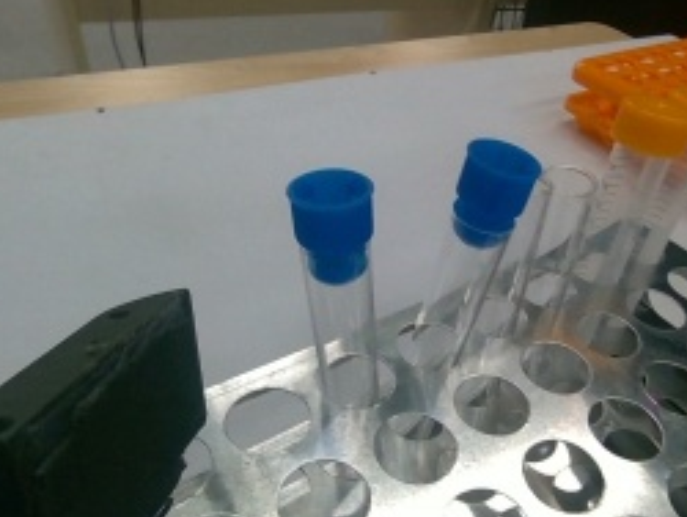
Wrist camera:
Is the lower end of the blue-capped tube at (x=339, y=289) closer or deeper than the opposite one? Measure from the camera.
Deeper.
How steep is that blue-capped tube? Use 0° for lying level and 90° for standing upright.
80 deg.
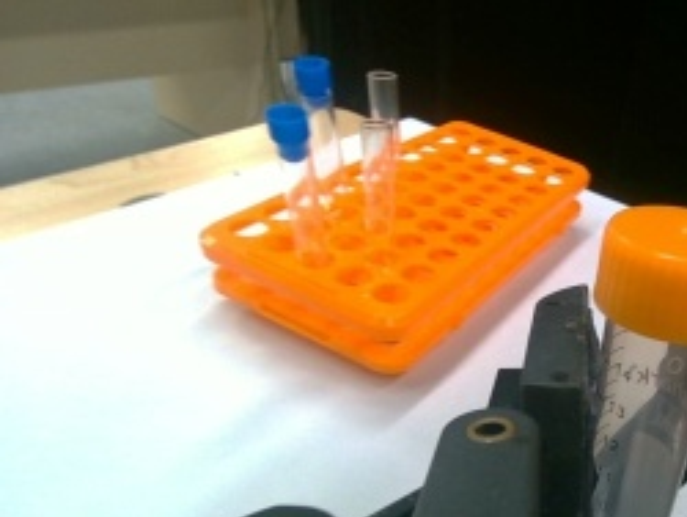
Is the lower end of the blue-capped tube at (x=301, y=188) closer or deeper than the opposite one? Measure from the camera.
Deeper.
